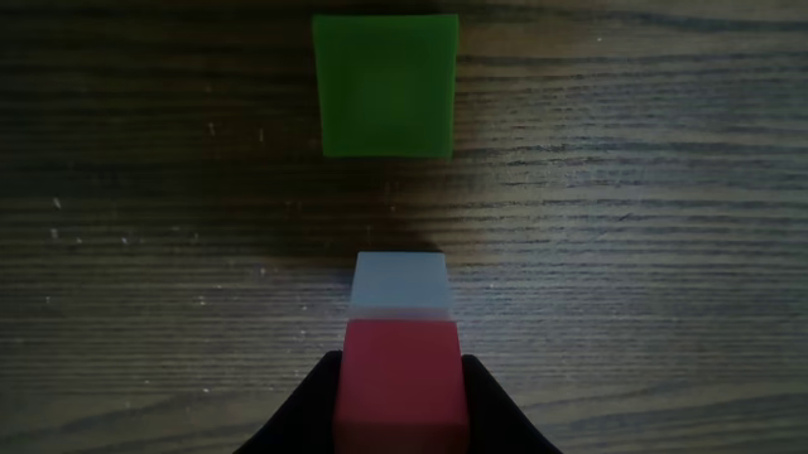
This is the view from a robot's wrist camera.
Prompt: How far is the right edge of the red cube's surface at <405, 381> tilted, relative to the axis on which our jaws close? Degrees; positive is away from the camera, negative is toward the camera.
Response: 4

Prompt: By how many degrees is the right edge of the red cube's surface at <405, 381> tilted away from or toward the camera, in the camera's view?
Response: away by 4 degrees

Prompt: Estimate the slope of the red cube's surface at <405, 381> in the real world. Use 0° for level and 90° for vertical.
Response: 82 degrees

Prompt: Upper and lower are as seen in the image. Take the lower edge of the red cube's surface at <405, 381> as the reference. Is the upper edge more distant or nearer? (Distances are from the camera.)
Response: more distant

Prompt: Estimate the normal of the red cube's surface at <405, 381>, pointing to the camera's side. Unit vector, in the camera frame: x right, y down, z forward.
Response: [0.06, -0.82, -0.56]

